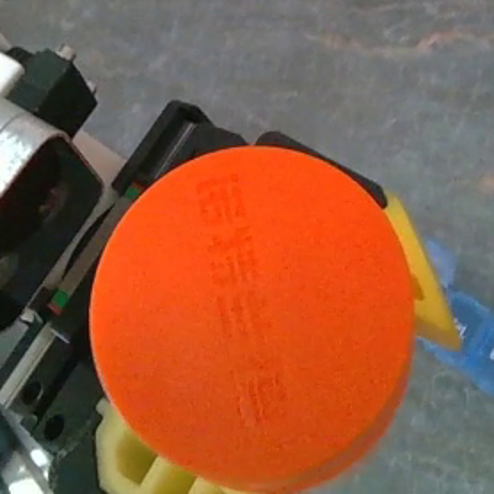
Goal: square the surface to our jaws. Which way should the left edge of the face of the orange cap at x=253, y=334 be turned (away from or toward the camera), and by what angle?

turn it toward the camera by 4 degrees

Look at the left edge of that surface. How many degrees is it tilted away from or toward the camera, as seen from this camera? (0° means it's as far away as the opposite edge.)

away from the camera by 5 degrees

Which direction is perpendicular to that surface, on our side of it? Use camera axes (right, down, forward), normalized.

[-0.10, -0.19, -0.98]

